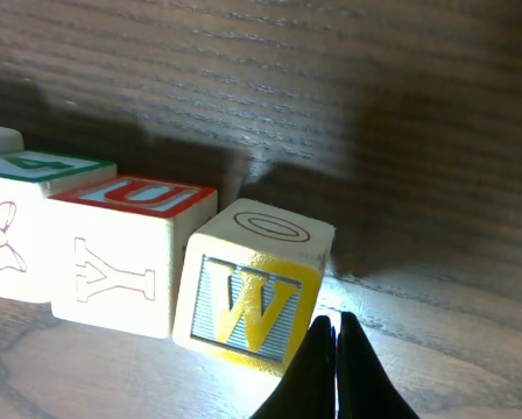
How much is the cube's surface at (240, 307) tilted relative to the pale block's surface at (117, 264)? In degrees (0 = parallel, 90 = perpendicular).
4°

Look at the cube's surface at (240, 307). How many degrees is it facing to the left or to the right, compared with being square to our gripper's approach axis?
4° left

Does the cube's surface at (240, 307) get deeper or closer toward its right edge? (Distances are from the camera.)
closer

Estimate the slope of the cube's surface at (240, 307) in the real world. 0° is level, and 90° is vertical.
5°

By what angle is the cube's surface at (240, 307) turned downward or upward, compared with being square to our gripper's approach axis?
14° up

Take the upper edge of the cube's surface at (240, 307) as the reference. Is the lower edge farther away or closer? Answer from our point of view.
farther away

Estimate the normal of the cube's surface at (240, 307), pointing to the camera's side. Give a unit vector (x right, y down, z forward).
(-0.25, 0.19, -0.95)

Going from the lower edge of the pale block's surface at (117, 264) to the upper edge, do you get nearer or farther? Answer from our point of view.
nearer

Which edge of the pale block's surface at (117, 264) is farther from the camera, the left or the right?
left

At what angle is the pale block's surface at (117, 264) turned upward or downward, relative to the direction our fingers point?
10° up

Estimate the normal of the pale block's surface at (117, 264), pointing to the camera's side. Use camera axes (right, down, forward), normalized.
(-0.26, 0.26, -0.93)

